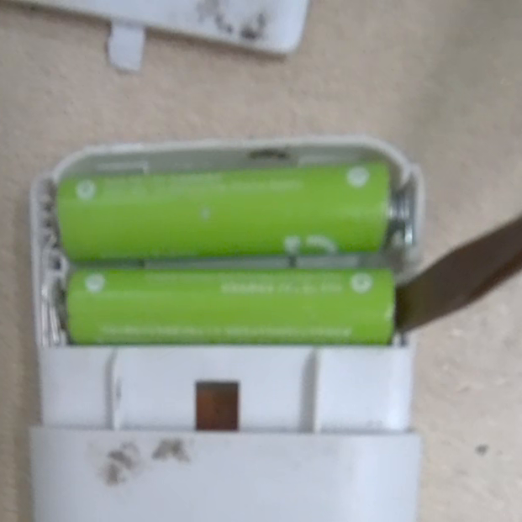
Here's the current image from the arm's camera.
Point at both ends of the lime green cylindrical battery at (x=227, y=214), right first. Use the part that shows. (x=400, y=208) and (x=57, y=220)
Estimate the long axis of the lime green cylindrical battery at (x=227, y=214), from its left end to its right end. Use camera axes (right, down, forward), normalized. (1.00, -0.01, -0.05)
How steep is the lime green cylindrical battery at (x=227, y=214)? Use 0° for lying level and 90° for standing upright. 3 deg
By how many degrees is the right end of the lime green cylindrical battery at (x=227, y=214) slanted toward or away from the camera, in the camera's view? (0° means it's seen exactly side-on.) 6 deg toward the camera
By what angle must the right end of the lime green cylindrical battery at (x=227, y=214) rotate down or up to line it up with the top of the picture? turn it 2 deg down
